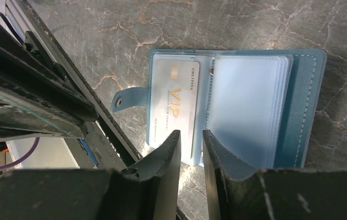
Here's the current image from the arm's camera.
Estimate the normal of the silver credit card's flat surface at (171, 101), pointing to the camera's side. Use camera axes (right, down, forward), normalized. (-0.70, 0.09, -0.70)
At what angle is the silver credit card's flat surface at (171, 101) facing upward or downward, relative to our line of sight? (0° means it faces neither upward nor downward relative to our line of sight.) 5 degrees down
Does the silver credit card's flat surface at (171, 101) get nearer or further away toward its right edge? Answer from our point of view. nearer
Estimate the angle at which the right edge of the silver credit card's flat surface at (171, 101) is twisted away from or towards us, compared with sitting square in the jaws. 39 degrees towards
